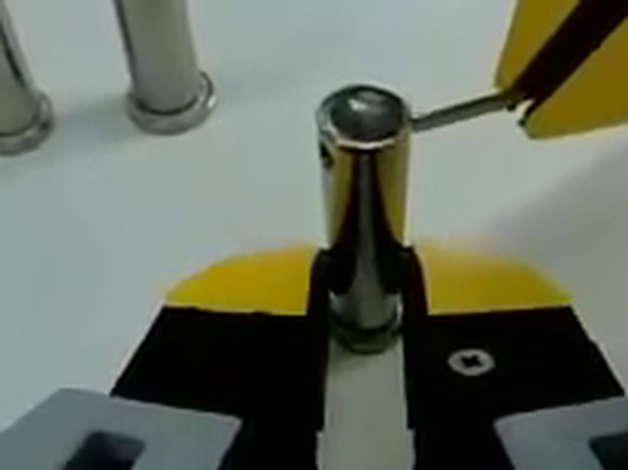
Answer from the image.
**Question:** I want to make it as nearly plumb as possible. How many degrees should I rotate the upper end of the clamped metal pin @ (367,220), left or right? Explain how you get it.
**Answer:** Ends: upper (366,86); lower (367,353)
Axis, lower to upper (right, down, forward): [-0.05, -0.64, -0.77]
Up: [-0.04, -0.57, -0.82]
Result: Turn it right by 1 deg.

